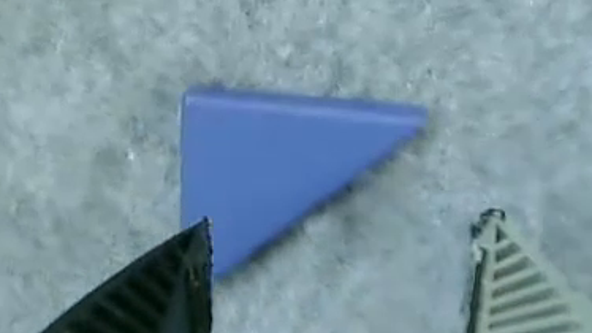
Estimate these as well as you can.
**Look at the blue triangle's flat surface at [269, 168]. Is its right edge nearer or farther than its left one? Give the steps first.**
Normal (right, down, forward): (-0.11, 0.39, -0.92)
Result: Nearer

